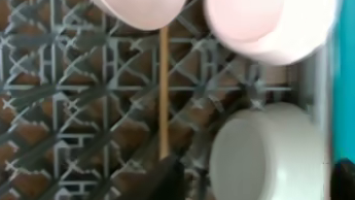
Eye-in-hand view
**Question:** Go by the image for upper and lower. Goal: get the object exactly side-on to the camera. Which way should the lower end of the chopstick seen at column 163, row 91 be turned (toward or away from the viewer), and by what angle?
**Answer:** Turn it 14 deg toward the viewer

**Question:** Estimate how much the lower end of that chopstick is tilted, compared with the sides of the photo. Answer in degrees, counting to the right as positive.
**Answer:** 0

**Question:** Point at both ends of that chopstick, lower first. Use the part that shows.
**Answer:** column 163, row 159 and column 164, row 26

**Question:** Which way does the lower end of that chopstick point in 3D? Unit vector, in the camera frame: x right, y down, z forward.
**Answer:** x=0.00, y=0.96, z=0.26

